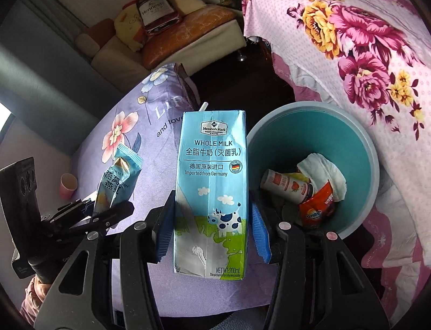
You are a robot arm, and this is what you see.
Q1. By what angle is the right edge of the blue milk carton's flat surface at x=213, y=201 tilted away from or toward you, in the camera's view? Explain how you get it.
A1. Normal (right, down, forward): x=-0.10, y=-0.22, z=-0.97
Result: toward me by 6 degrees

